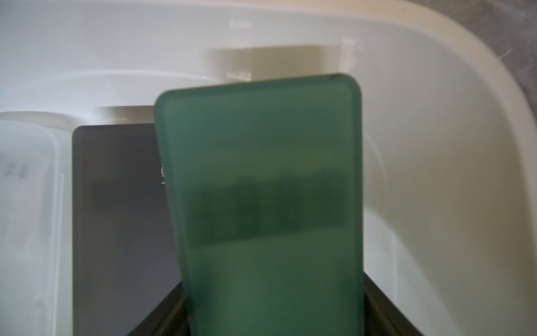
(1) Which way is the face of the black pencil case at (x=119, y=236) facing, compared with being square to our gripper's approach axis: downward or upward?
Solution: upward
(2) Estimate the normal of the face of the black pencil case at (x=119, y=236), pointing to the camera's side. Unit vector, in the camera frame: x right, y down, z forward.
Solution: x=-0.07, y=-0.04, z=-1.00
